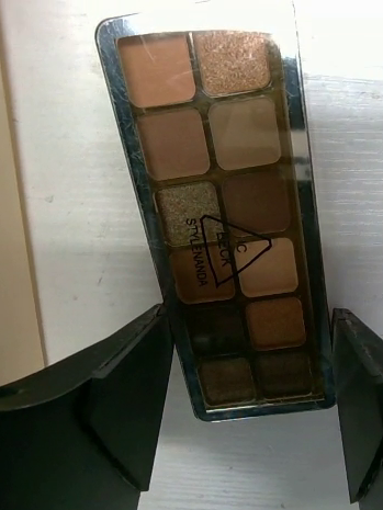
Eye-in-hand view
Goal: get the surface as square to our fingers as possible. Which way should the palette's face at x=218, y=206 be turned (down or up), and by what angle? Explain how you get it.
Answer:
Normal (right, down, forward): x=-0.15, y=0.34, z=-0.93
Fingers: x=0.12, y=-0.76, z=0.64
Result: Turn it down by 29°.
